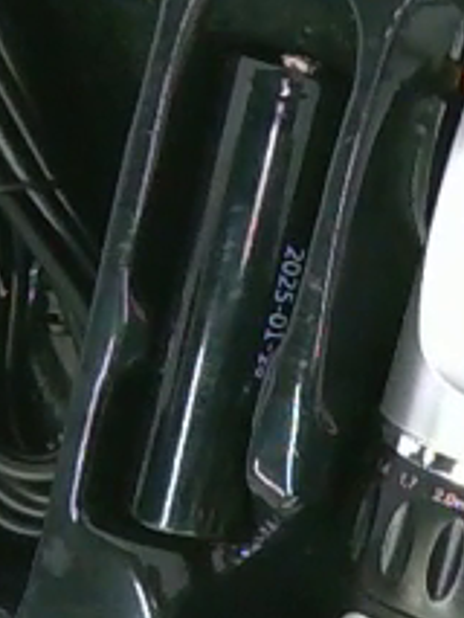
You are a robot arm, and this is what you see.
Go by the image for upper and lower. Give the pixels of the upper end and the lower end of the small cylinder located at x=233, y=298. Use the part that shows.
x=292, y=57 and x=177, y=534
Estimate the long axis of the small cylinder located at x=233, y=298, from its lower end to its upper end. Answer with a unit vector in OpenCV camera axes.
x=0.24, y=-0.96, z=-0.17
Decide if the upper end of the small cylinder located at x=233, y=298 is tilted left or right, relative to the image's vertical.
Right.
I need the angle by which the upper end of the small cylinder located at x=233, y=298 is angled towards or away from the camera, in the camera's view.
Towards by 9°.
